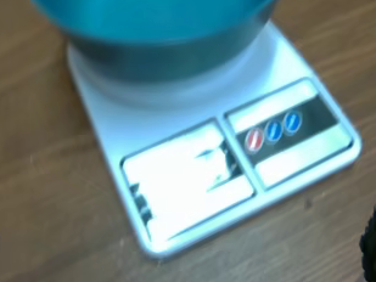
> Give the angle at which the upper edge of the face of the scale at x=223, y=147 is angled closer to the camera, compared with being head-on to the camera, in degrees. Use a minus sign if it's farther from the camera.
-20
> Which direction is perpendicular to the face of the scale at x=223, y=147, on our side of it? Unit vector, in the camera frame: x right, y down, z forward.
[0.00, -0.35, -0.94]
